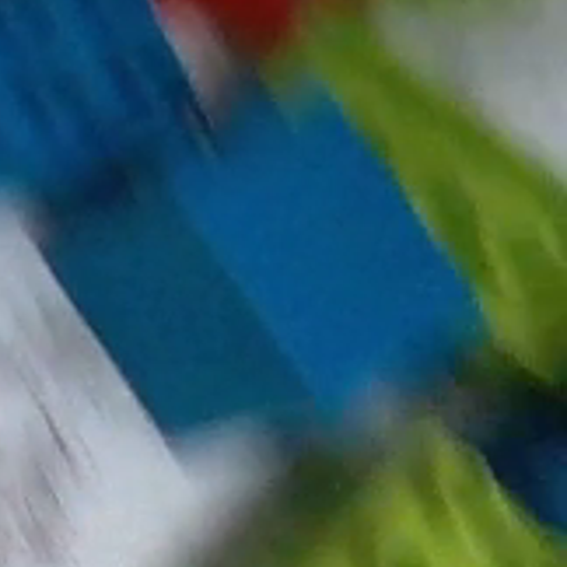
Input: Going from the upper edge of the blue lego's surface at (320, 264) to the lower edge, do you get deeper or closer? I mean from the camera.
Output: closer
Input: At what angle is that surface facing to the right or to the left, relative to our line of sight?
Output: to the right by 41 degrees
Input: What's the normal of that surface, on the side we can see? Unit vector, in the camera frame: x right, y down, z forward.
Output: (0.62, -0.27, -0.74)
